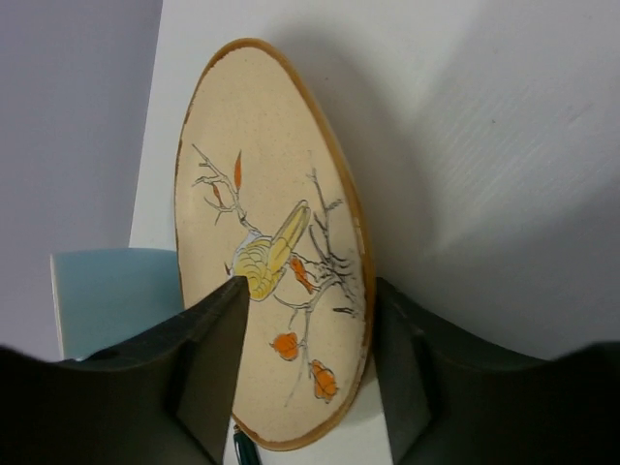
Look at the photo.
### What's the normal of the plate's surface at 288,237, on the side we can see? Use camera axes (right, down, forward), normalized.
x=-0.81, y=0.11, z=-0.57

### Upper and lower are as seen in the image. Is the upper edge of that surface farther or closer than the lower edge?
Closer

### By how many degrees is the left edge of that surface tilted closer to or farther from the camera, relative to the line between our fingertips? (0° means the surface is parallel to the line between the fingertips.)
54° farther from the camera

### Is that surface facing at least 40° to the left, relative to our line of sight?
Yes

